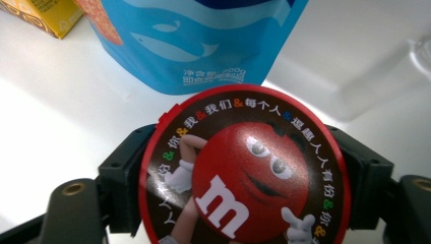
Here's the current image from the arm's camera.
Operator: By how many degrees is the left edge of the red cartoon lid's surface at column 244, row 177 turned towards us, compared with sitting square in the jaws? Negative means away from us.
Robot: 0
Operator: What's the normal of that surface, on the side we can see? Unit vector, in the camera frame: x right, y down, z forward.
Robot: (0.01, -0.21, -0.98)
